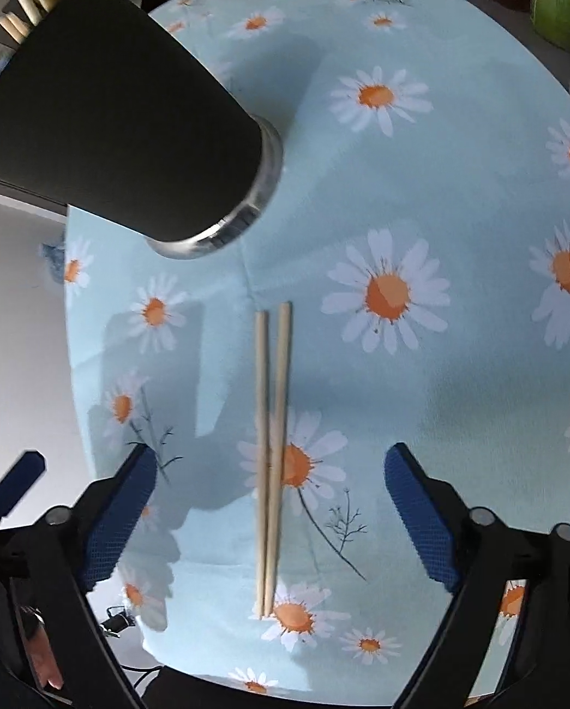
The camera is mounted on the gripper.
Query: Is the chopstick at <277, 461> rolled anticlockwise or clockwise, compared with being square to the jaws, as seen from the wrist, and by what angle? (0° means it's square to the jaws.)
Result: 3 degrees clockwise
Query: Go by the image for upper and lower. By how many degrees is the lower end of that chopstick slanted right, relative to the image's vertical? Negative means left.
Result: -3
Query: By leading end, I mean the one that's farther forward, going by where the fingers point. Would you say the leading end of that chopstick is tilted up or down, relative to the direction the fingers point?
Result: up
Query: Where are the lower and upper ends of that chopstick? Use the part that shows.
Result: <267, 616> and <284, 302>
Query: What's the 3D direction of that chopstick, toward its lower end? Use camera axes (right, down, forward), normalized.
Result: [-0.04, 1.00, -0.04]
